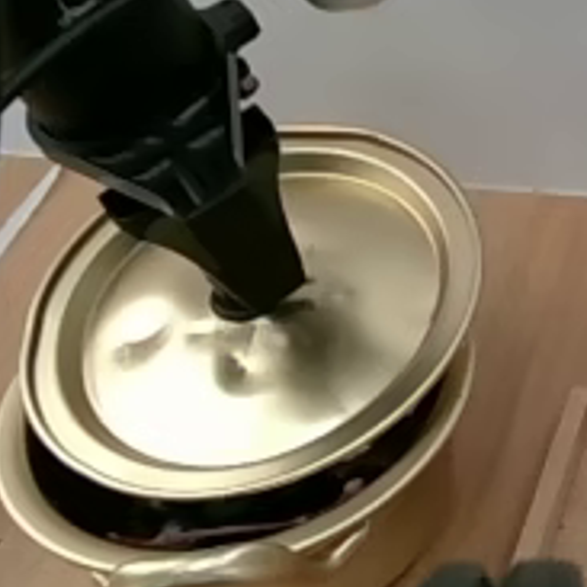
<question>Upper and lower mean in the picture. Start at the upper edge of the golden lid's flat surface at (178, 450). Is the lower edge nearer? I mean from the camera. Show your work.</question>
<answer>Normal (right, down, forward): x=-0.31, y=-0.70, z=-0.65
Result: yes</answer>
